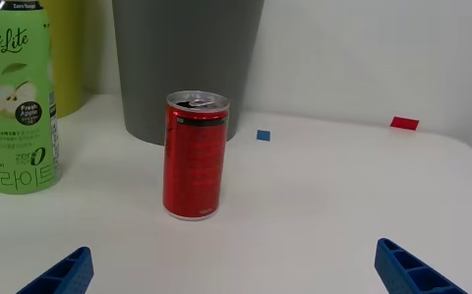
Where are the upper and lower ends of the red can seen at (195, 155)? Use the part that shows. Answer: (200, 91) and (189, 219)
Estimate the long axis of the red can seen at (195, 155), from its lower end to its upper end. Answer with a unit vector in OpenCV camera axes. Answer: x=0.12, y=-0.91, z=-0.40
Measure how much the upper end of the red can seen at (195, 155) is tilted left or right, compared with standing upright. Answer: 0°
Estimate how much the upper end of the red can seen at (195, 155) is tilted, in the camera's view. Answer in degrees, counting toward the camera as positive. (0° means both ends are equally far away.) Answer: 26
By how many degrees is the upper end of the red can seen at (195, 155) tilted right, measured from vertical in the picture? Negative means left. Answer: 5
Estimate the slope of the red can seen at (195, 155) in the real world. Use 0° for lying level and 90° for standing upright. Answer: 90°
